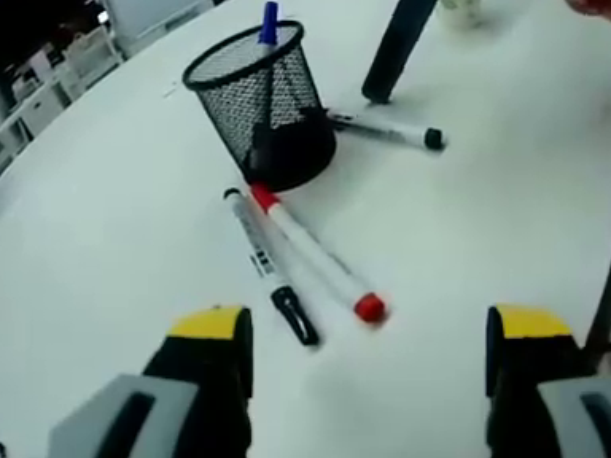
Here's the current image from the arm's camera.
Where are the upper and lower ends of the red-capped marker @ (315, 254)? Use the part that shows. (252, 184) and (383, 320)
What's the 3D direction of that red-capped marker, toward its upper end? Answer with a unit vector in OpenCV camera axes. [-0.52, -0.54, 0.66]
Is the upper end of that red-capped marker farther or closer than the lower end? Farther.
